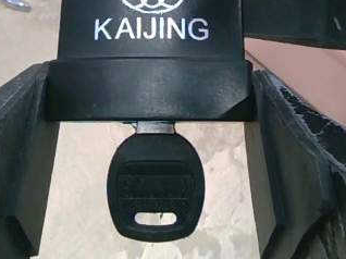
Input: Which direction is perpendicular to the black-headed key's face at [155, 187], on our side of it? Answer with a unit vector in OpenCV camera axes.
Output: (0.06, 0.13, -0.99)
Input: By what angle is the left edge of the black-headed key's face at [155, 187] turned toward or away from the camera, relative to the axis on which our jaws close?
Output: Toward the camera by 4°
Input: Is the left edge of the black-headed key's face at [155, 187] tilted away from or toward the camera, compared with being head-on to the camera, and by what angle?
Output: Toward the camera by 2°
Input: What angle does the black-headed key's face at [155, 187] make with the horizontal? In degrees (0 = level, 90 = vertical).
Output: 37°
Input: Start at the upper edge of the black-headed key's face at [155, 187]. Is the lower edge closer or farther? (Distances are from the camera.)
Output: Farther
